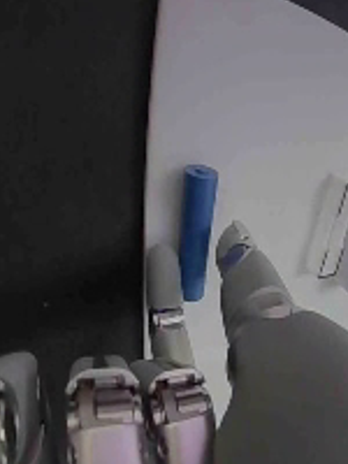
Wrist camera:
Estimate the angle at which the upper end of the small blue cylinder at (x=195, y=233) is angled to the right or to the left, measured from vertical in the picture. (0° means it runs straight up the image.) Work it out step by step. Ends: upper (x=201, y=165); lower (x=191, y=300)
Result: 4° right
